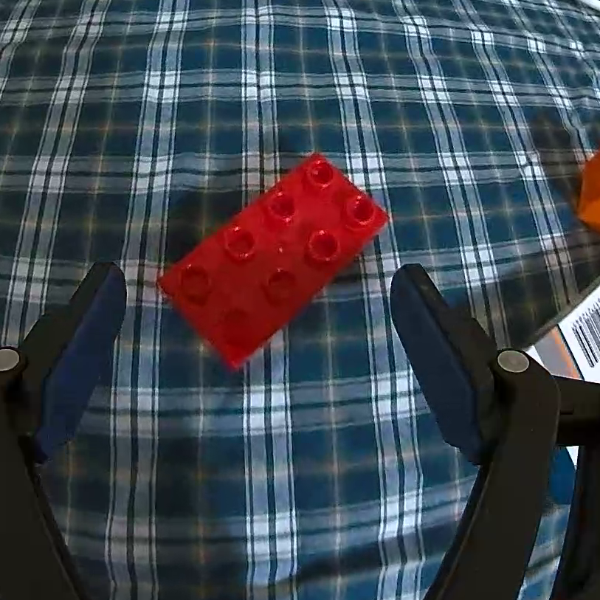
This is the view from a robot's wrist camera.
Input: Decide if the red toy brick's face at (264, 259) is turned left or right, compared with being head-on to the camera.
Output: right
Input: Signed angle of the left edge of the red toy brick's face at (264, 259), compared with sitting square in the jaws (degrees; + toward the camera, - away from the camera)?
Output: 6
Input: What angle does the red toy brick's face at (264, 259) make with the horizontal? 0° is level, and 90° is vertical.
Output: 5 degrees
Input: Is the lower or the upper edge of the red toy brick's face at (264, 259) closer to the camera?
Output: the lower edge
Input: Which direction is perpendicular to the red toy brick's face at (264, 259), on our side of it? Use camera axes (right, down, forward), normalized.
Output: (0.21, -0.18, -0.96)
